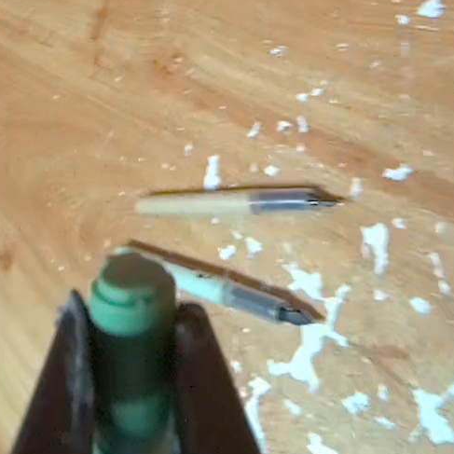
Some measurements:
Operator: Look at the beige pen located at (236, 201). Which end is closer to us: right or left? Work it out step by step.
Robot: Ends: right (340, 197); left (136, 205)
Axis, left to right (right, down, forward): (0.81, -0.03, -0.59)
Result: the right end
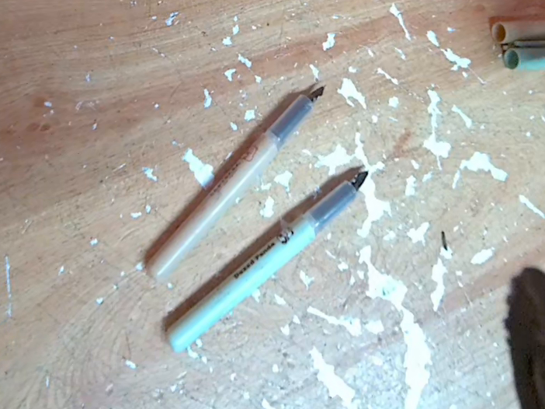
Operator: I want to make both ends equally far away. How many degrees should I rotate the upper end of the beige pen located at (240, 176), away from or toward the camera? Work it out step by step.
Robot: Ends: upper (321, 86); lower (151, 274)
Axis, lower to upper (right, down, forward): (0.67, -0.70, 0.23)
Result: turn it toward the camera by 13 deg
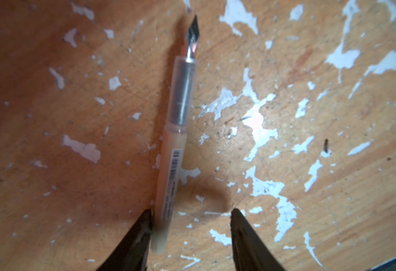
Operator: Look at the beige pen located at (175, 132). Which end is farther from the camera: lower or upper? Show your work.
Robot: Ends: upper (194, 16); lower (155, 253)
Axis, lower to upper (right, down, forward): (0.21, -0.93, -0.31)
Result: the lower end
